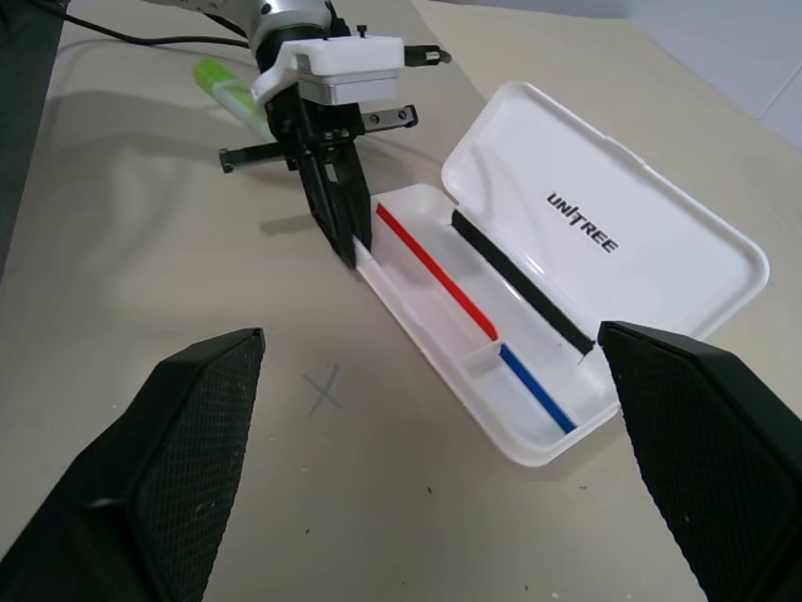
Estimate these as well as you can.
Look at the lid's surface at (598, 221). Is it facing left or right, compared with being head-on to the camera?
Left
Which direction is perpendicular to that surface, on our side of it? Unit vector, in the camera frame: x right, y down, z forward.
[-0.56, 0.04, -0.82]
